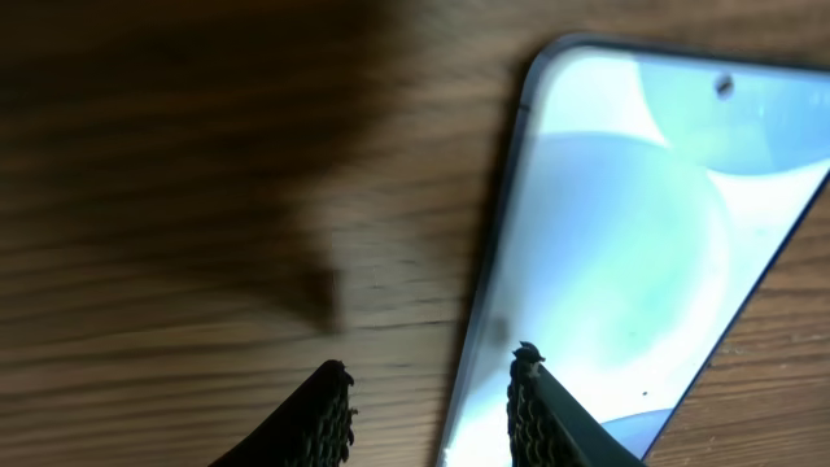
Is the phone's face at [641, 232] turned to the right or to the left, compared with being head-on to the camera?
Right
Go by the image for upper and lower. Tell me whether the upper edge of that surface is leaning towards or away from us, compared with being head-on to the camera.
Towards
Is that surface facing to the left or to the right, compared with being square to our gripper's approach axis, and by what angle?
Right by 9 degrees
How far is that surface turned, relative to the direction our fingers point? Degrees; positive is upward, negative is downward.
-3
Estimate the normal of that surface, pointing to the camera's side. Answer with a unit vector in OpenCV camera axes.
[0.15, 0.48, -0.87]
